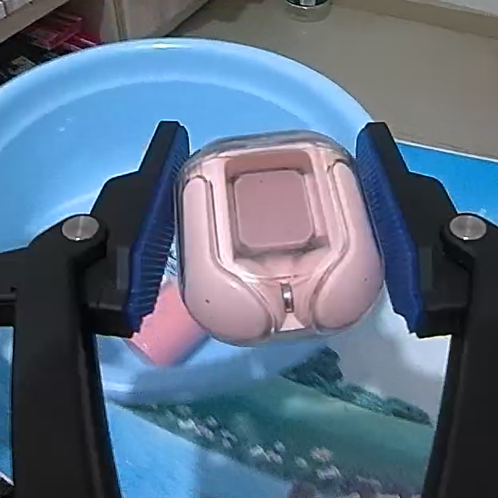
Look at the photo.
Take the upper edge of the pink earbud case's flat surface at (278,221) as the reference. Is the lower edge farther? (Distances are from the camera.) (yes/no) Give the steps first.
Normal (right, down, forward): [-0.02, -0.39, -0.92]
Result: No
